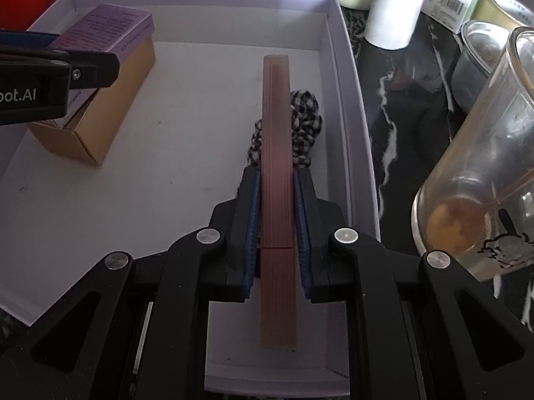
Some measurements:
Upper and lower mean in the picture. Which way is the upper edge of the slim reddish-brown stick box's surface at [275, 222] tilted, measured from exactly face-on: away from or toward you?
away from me
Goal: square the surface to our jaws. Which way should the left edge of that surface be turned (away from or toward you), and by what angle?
0 degrees
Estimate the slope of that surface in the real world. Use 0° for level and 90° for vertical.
7 degrees
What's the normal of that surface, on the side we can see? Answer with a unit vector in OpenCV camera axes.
(-0.02, -0.31, -0.95)
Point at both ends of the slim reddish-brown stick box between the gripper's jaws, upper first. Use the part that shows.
[277, 55] and [277, 349]
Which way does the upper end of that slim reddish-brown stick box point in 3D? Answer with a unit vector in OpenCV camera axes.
(0.02, -0.95, 0.32)
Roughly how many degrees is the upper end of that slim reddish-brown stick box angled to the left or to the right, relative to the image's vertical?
0 degrees
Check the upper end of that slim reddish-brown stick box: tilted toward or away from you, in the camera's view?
away from me
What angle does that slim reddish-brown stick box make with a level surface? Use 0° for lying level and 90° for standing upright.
5 degrees
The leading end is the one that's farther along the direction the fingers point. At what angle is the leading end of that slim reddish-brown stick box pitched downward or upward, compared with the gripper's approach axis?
37 degrees upward
